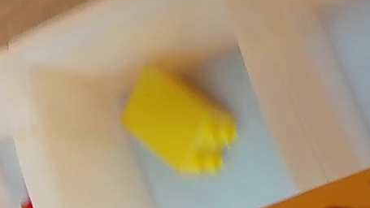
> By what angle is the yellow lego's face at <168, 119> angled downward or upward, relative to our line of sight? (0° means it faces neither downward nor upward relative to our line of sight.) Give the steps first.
Normal (right, down, forward): [-0.42, -0.02, -0.91]
Result: 0 degrees
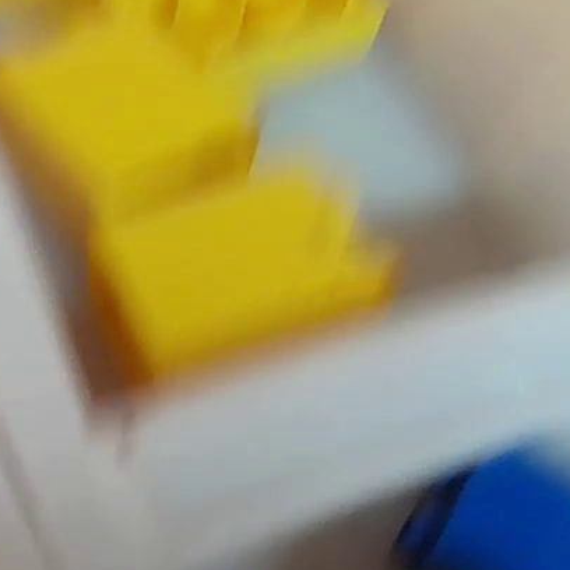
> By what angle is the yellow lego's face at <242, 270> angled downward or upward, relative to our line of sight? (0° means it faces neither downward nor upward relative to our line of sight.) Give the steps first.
Normal (right, down, forward): [0.19, -0.41, -0.89]
Result: 26 degrees upward
